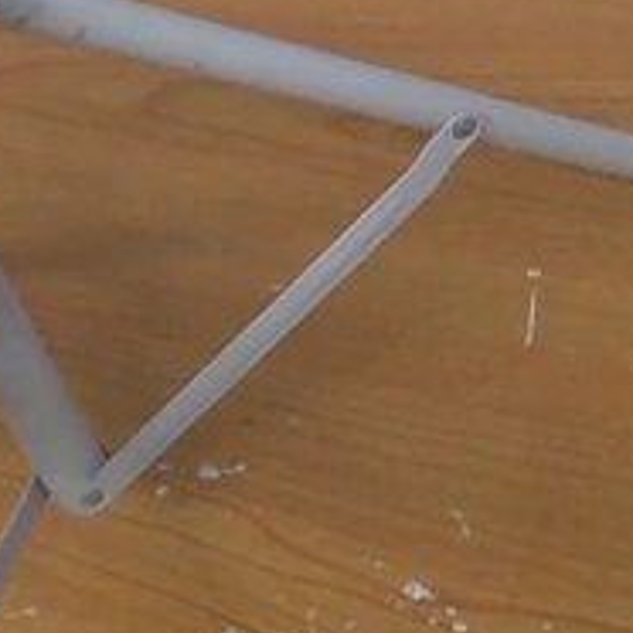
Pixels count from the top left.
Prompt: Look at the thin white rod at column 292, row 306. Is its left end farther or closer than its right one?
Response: farther

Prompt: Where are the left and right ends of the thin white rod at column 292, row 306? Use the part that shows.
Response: column 100, row 491 and column 481, row 123

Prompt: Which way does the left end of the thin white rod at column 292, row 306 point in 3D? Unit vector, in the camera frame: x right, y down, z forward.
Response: x=-0.71, y=0.68, z=0.19

